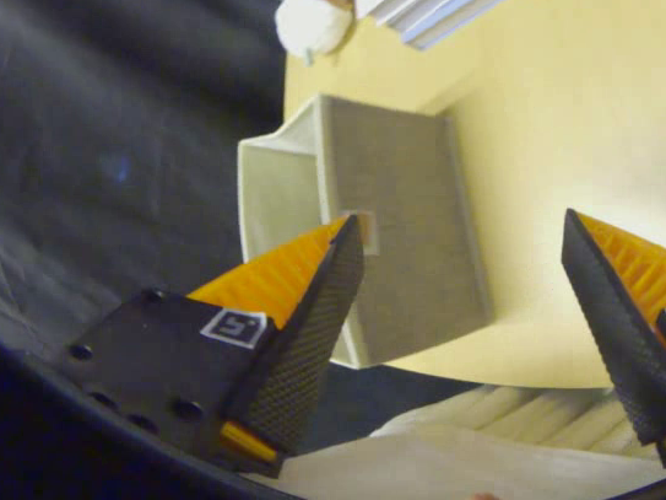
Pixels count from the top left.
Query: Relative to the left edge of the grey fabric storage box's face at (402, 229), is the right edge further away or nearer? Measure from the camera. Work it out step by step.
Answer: Normal (right, down, forward): x=0.55, y=-0.05, z=-0.84
Result: Further away.
